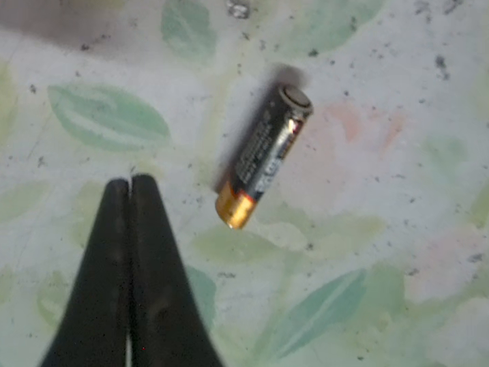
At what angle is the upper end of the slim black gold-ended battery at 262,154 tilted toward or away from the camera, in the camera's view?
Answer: Toward the camera by 30°.
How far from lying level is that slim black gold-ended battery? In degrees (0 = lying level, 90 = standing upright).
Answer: 2°.
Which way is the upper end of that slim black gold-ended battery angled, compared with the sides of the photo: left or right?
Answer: Right.
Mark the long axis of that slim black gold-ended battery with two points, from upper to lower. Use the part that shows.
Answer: 300,89 and 223,221
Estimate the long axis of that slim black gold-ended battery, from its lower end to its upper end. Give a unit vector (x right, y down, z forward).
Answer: [0.48, -0.69, -0.55]
